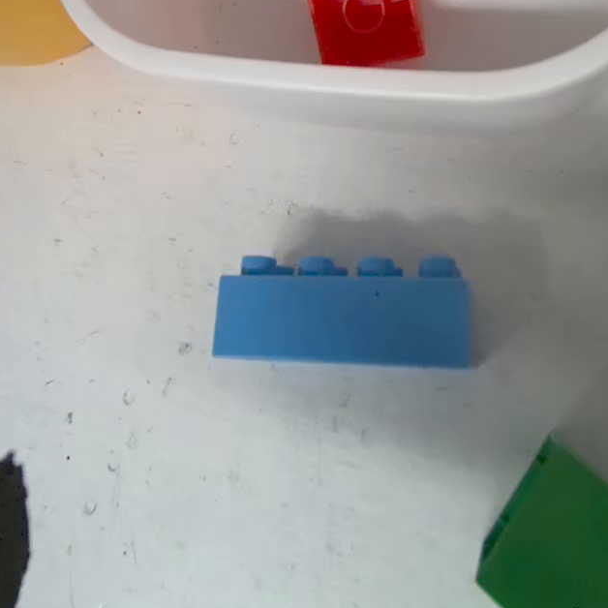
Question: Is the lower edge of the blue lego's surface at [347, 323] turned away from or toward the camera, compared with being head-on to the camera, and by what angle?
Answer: Toward the camera by 3°

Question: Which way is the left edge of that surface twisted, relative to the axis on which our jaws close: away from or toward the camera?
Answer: Away from the camera

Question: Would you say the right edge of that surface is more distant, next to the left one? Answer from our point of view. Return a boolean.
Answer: False

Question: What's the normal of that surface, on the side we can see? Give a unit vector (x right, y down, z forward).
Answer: [-0.30, -0.08, -0.95]

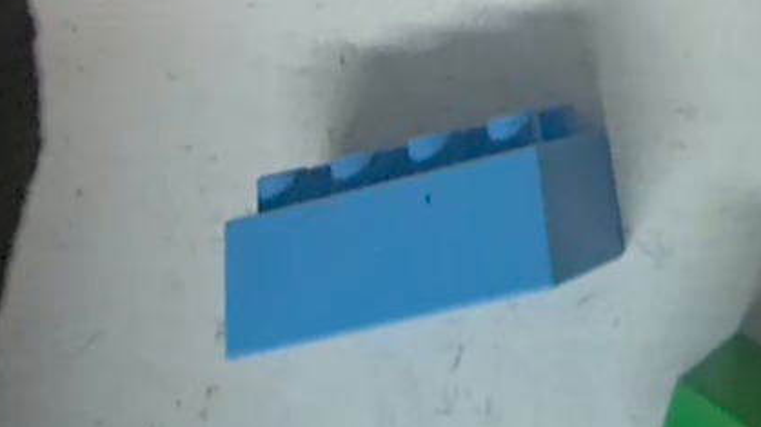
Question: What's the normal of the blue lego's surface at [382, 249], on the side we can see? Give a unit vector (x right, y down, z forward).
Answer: [-0.52, 0.10, -0.85]

